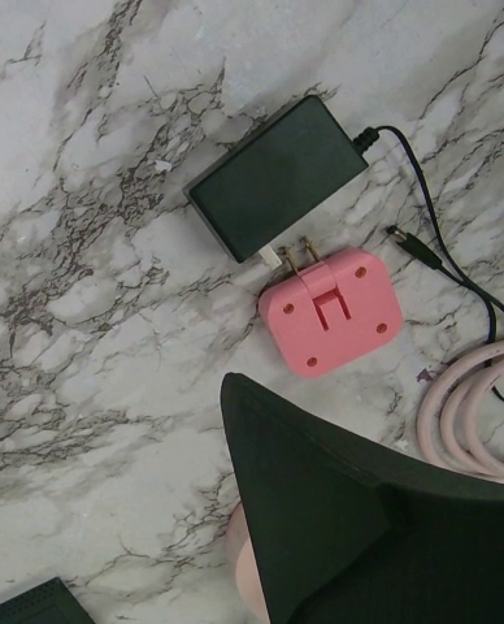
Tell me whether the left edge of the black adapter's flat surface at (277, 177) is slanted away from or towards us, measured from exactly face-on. towards
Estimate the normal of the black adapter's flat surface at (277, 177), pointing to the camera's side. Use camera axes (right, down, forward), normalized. x=0.21, y=0.25, z=-0.94
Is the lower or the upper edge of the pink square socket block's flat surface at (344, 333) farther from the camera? lower
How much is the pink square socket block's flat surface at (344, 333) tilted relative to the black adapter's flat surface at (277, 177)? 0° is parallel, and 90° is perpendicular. 8°
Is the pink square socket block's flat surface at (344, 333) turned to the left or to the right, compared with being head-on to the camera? right
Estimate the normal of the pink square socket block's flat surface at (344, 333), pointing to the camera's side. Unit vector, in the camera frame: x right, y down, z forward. x=0.29, y=0.34, z=-0.89
